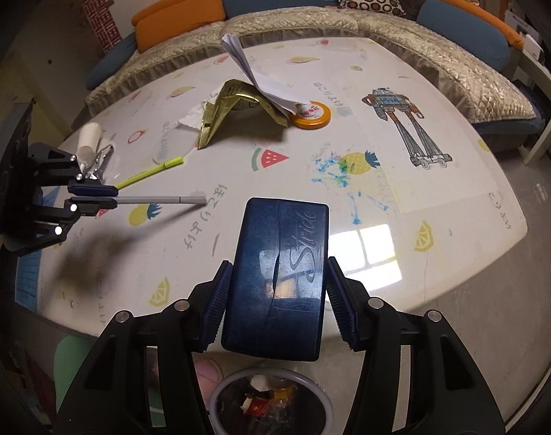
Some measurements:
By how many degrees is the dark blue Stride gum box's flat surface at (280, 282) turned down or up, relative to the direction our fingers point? 42° up
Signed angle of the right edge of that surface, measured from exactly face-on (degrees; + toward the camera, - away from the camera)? 1
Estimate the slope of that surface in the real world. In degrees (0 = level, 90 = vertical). 6°
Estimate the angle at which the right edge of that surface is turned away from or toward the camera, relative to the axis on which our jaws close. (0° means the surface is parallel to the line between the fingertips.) 2° toward the camera
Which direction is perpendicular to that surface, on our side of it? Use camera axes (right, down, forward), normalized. x=-0.04, y=-0.43, z=-0.90
